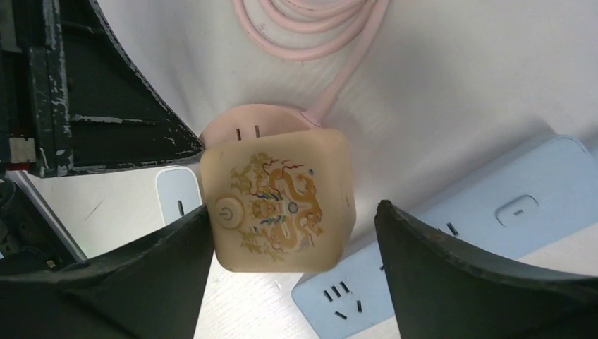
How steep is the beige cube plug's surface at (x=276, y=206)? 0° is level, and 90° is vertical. 6°
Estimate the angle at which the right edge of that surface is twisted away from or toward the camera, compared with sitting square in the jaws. toward by 13°
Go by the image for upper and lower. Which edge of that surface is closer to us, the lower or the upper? upper
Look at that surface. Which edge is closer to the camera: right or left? right
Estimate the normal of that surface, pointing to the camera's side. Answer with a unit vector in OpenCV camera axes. [-0.22, 0.10, -0.97]
